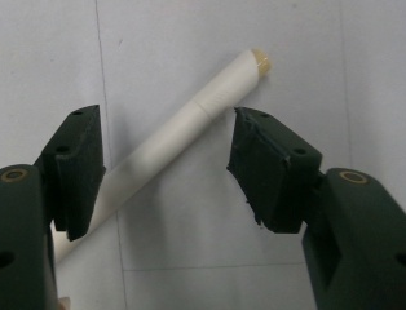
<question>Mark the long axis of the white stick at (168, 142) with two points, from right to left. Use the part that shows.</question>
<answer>(264, 54) and (78, 224)</answer>
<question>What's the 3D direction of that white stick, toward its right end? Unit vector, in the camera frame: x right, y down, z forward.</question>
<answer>(0.74, -0.67, -0.02)</answer>
